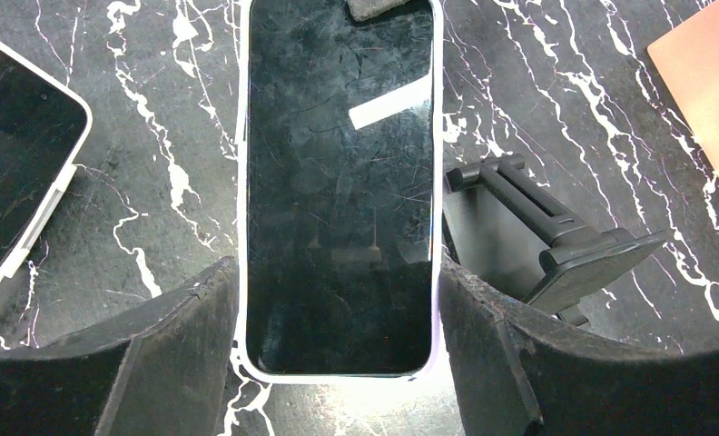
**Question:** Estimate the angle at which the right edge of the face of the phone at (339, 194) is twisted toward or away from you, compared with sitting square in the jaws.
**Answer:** 2° away

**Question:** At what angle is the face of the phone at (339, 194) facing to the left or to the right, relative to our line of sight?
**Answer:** 1° right

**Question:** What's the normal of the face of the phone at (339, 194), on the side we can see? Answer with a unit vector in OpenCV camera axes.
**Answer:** (0.07, 0.03, -1.00)

